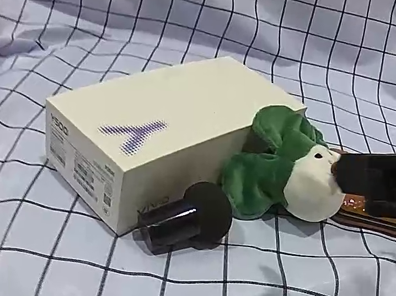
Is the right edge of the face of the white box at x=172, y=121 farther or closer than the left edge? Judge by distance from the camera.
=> Farther
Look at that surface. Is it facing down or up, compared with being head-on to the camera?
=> Up
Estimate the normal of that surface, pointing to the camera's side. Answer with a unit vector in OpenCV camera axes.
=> (0.22, -0.78, -0.58)
